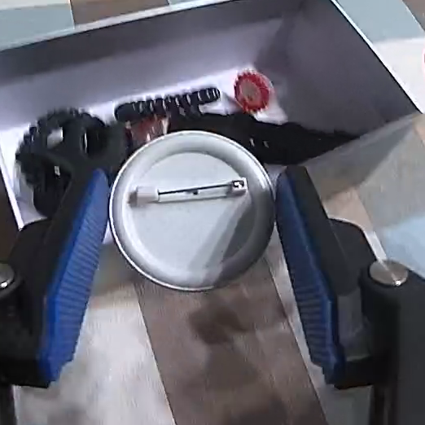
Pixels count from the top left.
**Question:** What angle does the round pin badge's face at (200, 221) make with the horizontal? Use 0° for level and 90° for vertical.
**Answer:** 17°

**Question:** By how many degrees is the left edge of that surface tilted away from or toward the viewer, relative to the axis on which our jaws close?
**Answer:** 2° toward

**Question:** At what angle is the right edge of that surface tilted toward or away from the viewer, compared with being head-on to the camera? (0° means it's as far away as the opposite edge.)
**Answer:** 4° away

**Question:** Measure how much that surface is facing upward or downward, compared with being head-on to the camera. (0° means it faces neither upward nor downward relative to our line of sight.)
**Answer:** 7° up

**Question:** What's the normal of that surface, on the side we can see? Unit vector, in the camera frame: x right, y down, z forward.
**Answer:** x=0.09, y=-0.15, z=-0.99

